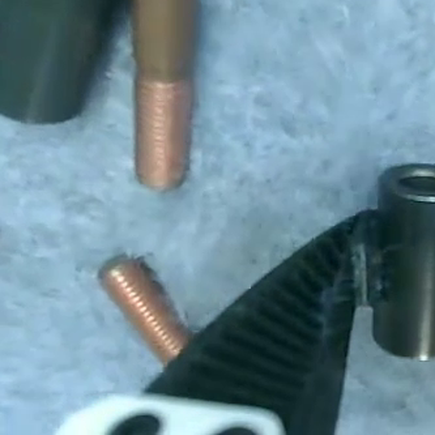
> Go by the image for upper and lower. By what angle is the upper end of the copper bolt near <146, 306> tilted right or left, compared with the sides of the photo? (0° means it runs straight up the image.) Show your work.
Ends: upper <113, 258>; lower <179, 353>
Result: 35° left
